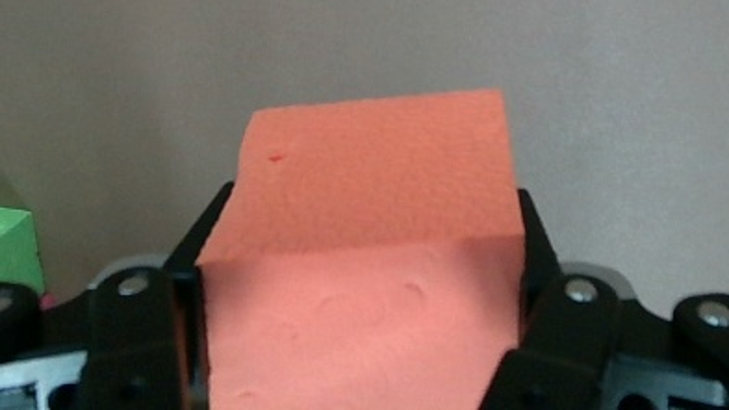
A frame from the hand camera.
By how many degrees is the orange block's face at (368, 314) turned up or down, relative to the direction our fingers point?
1 degree down.
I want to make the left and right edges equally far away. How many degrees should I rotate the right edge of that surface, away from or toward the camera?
Turn it 2 degrees away from the camera.
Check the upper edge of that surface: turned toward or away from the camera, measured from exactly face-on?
Toward.
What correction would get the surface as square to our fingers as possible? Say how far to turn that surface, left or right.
Turn it 2 degrees left.
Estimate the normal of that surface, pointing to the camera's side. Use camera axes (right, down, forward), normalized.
[-0.04, 0.41, -0.91]
